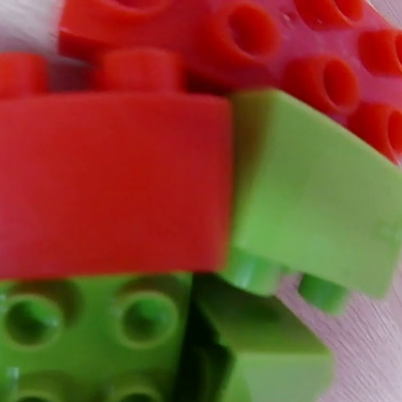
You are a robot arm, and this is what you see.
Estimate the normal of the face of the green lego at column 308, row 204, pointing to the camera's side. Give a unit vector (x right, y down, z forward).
[0.35, 0.16, -0.92]

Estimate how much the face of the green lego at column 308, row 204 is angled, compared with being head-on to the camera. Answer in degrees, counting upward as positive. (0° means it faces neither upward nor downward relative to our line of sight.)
-13

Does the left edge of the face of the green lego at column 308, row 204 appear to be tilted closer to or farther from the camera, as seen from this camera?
closer

